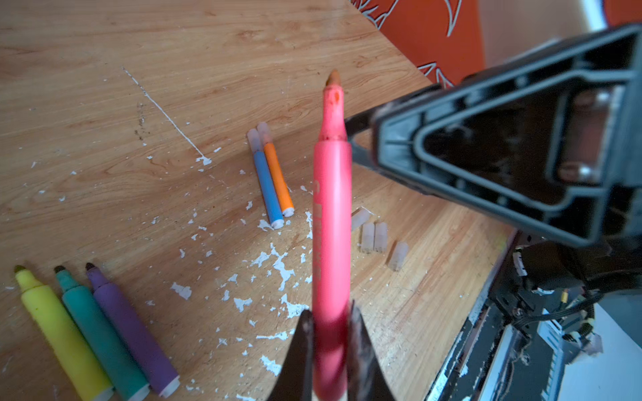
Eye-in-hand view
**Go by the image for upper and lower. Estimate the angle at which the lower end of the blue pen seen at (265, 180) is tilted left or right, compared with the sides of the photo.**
16 degrees right

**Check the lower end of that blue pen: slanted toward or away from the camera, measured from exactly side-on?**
toward

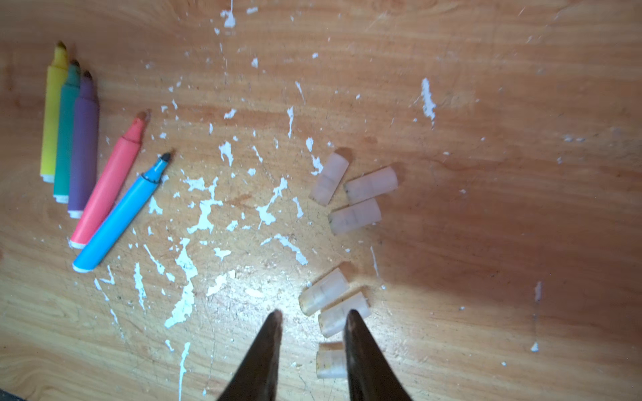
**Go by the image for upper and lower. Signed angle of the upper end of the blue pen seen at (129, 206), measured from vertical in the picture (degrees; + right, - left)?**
38

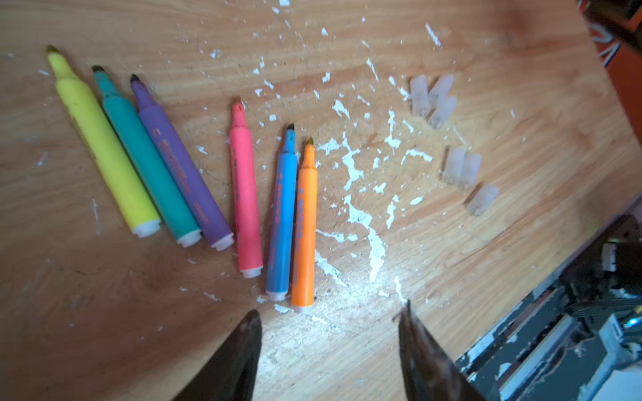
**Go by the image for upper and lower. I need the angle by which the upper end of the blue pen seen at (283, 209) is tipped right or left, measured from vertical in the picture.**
5 degrees right

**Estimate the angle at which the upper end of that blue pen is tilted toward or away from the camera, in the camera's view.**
8 degrees away

